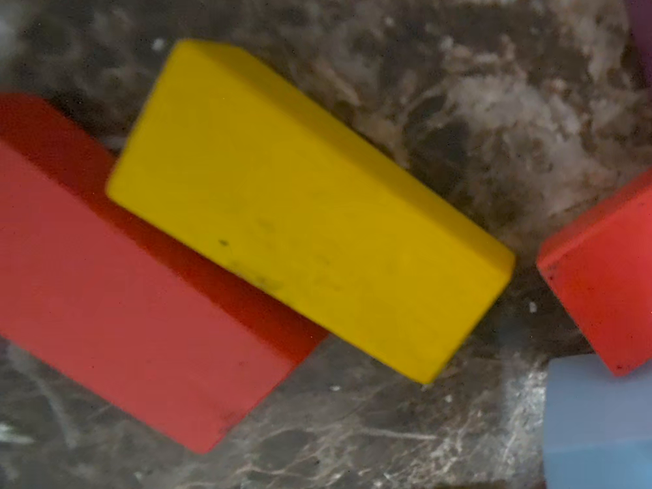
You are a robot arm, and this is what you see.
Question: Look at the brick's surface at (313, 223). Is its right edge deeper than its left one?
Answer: No

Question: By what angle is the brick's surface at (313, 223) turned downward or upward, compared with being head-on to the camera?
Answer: 18 degrees down

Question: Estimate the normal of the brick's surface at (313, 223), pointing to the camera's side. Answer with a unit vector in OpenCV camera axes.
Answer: x=-0.43, y=0.31, z=-0.85

